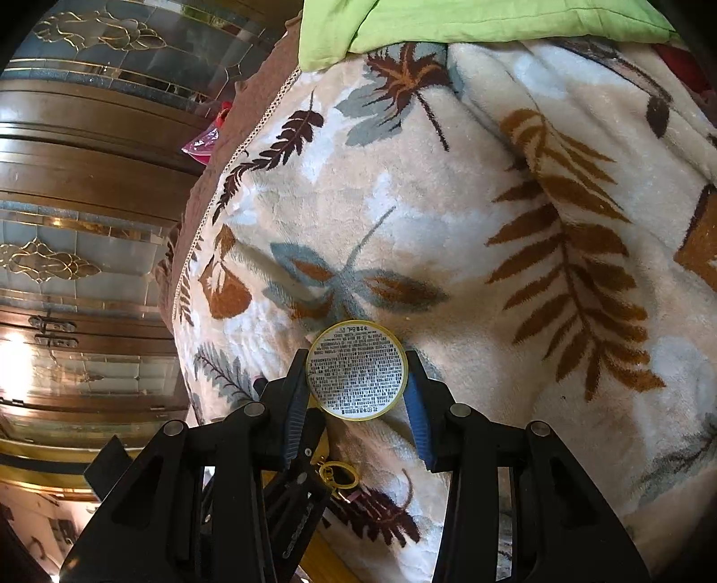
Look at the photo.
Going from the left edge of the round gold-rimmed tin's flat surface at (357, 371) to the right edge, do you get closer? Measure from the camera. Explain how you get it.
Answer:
Normal (right, down, forward): x=-0.15, y=-0.28, z=-0.95
Result: Yes
